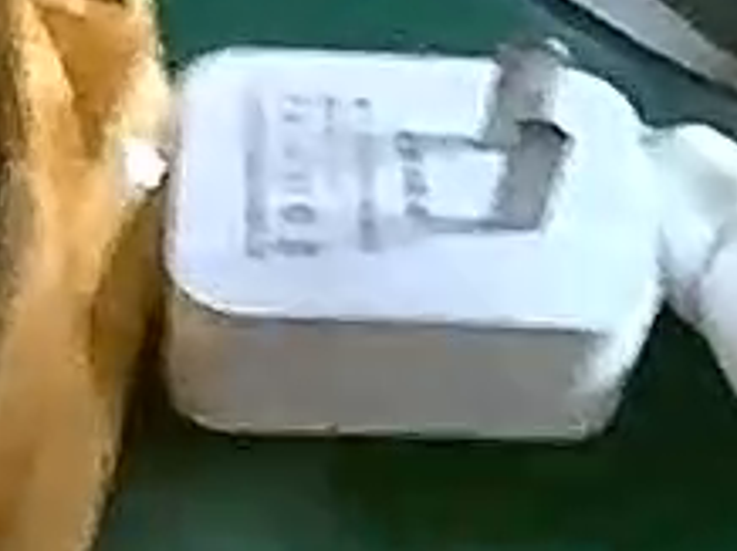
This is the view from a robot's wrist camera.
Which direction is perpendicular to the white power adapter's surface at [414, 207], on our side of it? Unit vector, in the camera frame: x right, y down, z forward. (0.12, -0.63, -0.76)
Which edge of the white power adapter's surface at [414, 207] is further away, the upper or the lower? the upper edge
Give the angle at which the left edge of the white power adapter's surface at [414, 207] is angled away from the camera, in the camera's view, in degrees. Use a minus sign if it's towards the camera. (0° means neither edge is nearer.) -11
